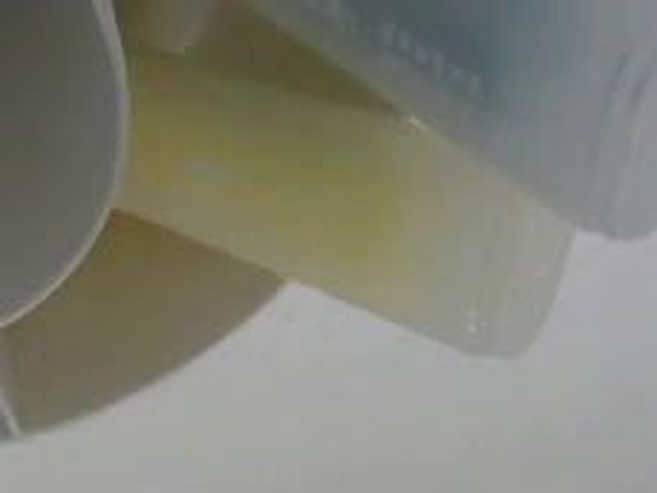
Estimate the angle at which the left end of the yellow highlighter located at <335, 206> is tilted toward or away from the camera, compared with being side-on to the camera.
away from the camera by 11°
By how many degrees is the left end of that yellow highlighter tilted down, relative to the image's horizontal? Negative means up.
-24
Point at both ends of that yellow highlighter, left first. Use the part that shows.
<113, 109> and <552, 302>
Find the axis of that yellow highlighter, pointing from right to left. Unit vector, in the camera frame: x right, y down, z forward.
x=-0.90, y=-0.39, z=0.17
